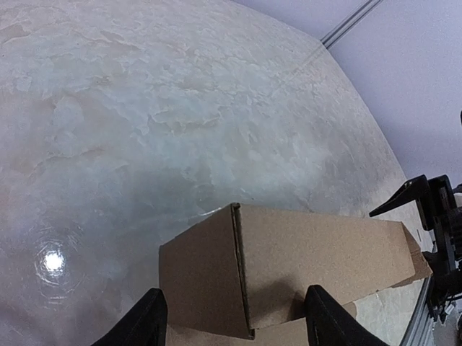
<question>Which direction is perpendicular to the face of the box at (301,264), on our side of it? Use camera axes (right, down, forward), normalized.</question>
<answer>x=0.54, y=-0.44, z=-0.72</answer>
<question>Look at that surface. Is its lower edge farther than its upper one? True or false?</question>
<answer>false</answer>
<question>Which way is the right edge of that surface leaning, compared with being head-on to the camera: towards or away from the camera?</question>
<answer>away</answer>
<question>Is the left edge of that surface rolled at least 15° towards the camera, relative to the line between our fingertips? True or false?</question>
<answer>true</answer>
